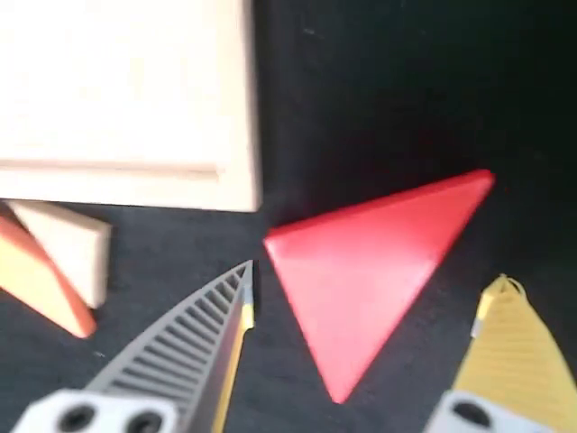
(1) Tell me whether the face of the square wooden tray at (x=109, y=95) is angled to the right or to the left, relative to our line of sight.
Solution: Left.
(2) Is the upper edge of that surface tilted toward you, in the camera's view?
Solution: Yes.
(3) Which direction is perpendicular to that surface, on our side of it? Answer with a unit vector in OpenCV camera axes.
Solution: x=-0.21, y=0.40, z=-0.89
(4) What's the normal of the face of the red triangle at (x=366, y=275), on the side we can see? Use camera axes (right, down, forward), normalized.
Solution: x=-0.20, y=0.39, z=-0.90
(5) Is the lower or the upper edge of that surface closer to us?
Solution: Upper.
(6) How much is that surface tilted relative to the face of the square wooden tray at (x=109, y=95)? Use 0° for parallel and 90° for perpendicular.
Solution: 0°.
